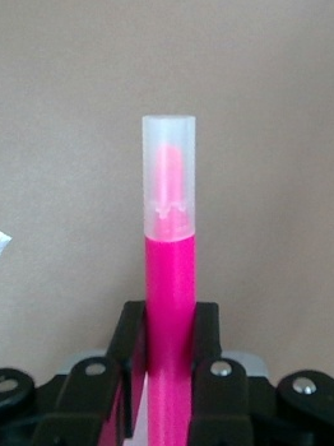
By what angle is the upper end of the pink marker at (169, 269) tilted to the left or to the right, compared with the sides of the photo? To the right by 1°
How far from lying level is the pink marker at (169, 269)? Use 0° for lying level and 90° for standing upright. 20°
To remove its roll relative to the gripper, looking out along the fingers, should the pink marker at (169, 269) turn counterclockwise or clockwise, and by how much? Turn it counterclockwise by 2°
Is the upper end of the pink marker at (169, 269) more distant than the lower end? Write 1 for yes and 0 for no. 0
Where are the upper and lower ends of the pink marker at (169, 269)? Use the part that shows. (170, 116) and (167, 445)
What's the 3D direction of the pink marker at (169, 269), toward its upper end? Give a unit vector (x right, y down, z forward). [0.00, -0.97, -0.22]
